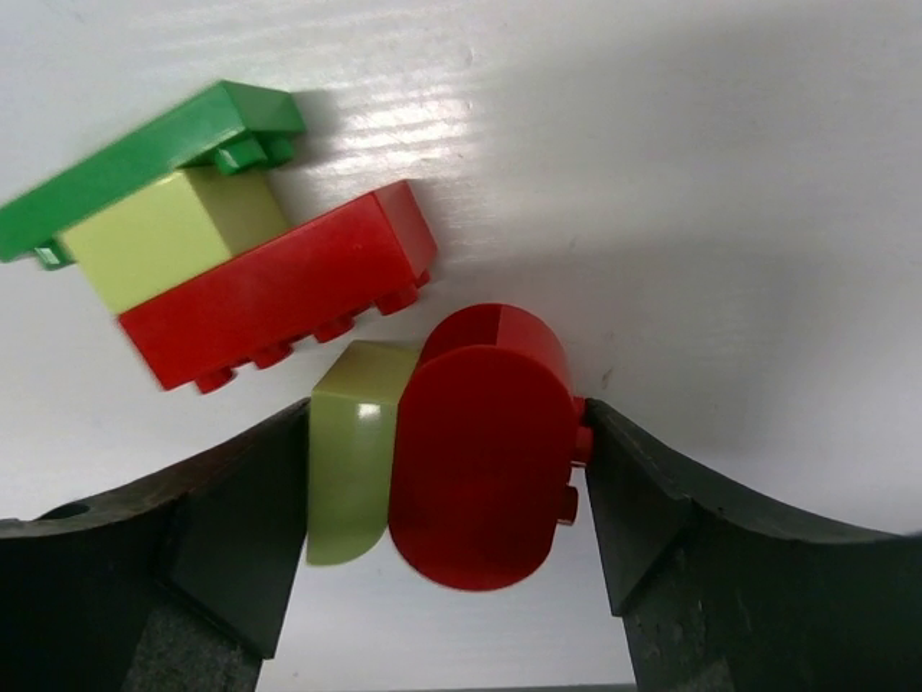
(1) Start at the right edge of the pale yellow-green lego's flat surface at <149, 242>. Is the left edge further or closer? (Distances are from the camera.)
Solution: further
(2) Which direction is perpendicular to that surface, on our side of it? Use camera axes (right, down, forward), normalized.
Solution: (-0.10, 0.33, -0.94)
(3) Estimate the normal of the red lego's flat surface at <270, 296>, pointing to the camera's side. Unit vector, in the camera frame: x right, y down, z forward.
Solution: (-0.09, 0.34, -0.94)
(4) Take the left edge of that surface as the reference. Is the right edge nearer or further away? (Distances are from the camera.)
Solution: nearer
